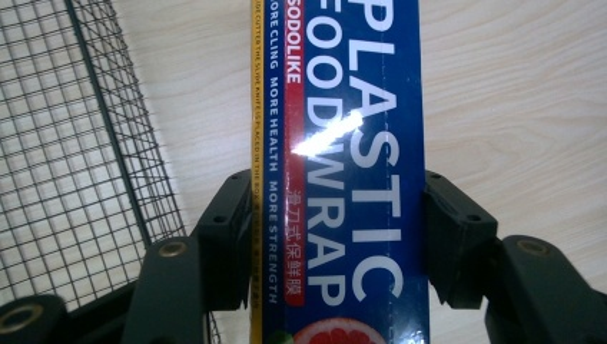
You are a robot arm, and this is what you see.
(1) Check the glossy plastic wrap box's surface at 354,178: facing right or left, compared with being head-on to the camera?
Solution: right
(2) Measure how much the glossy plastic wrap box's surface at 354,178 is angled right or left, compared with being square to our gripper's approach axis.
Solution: 9° right
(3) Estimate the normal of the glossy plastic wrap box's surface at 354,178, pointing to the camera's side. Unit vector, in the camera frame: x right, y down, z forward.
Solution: [0.15, -0.13, -0.98]
